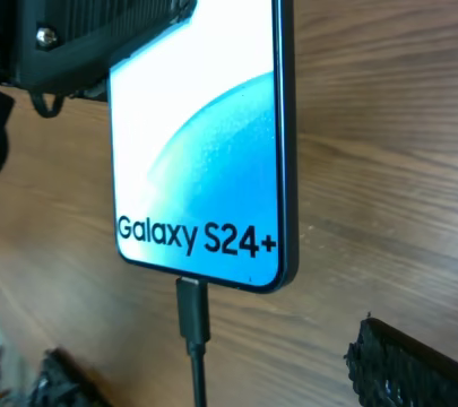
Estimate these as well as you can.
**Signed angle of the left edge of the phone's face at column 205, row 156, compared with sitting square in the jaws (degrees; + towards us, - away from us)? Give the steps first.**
Normal (right, down, forward): x=-0.60, y=0.07, z=-0.80
Line between the fingertips: x=0.99, y=0.01, z=0.13
Result: -44

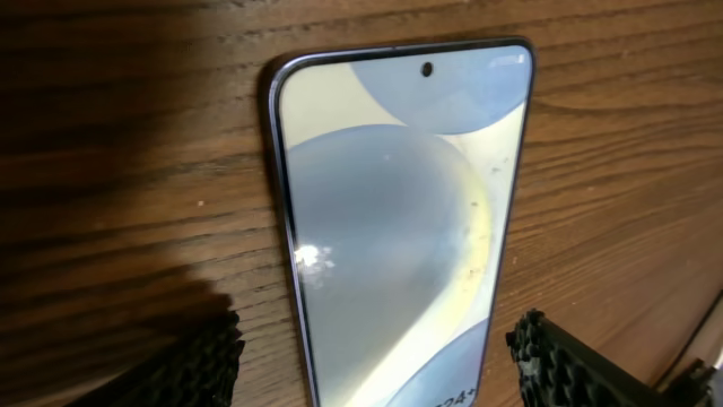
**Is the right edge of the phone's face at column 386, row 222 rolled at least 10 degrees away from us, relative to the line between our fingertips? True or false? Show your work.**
Normal (right, down, forward): x=0.47, y=0.39, z=-0.79
Line between the fingertips: x=1.00, y=0.01, z=0.00
Result: True.

